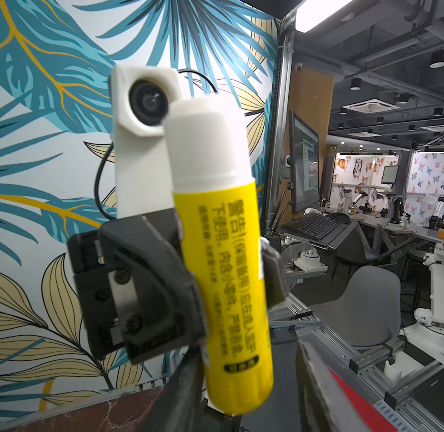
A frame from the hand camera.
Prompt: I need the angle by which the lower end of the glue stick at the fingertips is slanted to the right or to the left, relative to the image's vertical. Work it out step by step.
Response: Ends: lower x=248, y=412; upper x=198, y=96
Result: 9 deg to the right

